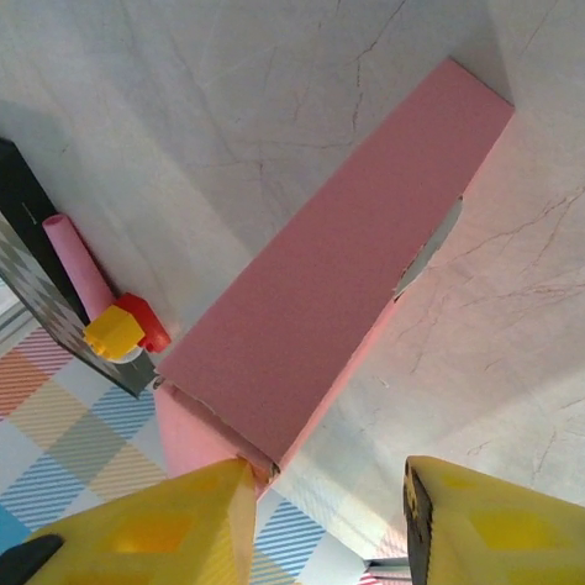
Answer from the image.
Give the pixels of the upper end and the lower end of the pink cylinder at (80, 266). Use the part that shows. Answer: (53, 215) and (105, 314)
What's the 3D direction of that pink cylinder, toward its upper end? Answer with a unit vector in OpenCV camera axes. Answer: x=-0.16, y=-0.78, z=-0.60
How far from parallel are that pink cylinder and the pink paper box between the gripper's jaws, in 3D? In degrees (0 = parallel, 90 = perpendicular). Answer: 79 degrees
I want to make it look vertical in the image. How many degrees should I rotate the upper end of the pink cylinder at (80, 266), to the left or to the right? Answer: Turn it 28 degrees to the right
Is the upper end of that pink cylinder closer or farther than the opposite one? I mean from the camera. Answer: Closer
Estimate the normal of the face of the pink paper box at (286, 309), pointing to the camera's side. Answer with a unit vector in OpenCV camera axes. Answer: x=0.09, y=-0.47, z=-0.88
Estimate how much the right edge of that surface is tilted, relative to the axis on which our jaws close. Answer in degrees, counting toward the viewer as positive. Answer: -9
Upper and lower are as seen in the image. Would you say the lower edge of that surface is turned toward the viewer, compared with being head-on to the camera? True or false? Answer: True
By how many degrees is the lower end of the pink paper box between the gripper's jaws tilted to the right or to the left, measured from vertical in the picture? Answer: 37 degrees to the left
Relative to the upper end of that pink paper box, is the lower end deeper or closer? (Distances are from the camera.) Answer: Closer
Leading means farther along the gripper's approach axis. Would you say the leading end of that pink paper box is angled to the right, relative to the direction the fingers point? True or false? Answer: True
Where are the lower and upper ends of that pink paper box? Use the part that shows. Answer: (178, 476) and (476, 79)
